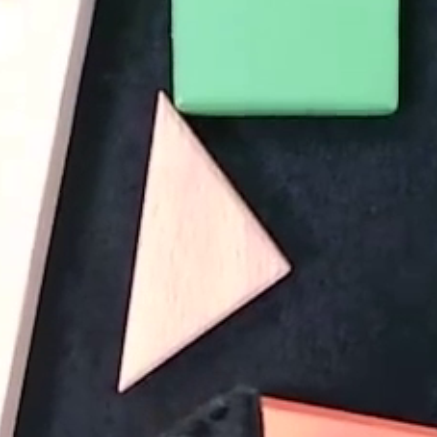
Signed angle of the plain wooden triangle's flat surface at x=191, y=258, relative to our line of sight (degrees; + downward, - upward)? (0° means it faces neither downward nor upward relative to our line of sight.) 5
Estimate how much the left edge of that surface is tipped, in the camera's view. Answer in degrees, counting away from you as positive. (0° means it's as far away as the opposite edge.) 6
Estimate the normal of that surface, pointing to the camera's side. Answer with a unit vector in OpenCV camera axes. [-0.07, 0.03, -1.00]
